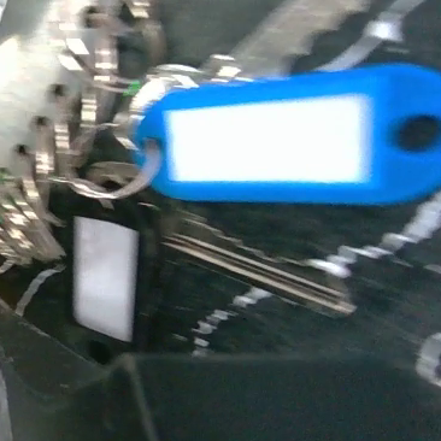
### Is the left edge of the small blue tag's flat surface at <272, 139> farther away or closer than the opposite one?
farther away

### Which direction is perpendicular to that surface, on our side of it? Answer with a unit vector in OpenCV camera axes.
(-0.27, 0.24, -0.93)

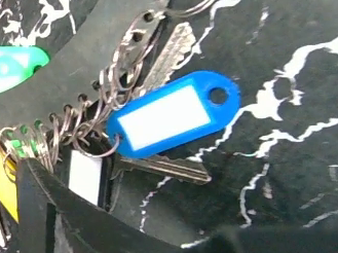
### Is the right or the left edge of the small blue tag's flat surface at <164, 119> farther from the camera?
the left edge

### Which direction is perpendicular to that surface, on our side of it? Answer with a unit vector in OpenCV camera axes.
(-0.33, 0.13, -0.94)

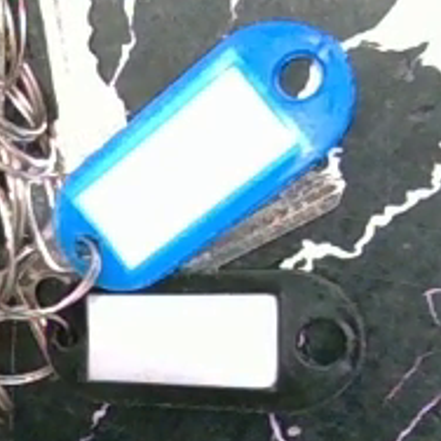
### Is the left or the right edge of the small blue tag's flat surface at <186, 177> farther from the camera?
the left edge

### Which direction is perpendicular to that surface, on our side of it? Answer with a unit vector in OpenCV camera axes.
(-0.18, 0.08, -0.98)

